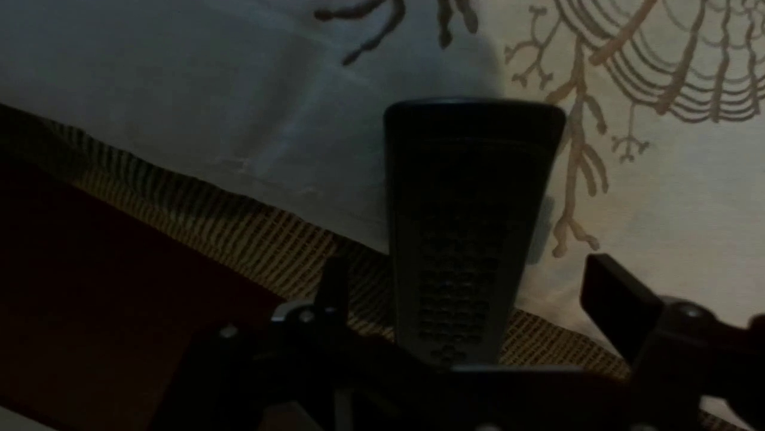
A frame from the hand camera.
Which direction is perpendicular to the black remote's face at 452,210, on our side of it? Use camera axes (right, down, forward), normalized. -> [-0.12, 0.60, -0.79]
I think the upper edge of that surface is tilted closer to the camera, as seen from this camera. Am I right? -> Yes
